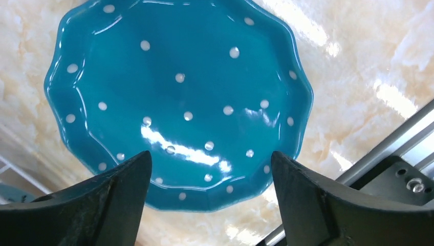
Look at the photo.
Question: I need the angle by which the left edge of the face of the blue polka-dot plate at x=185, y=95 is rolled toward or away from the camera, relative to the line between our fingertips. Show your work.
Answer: Normal (right, down, forward): [-0.02, 0.46, -0.89]
Line between the fingertips: [1.00, 0.01, 0.01]
Result: Away from the camera by 1°

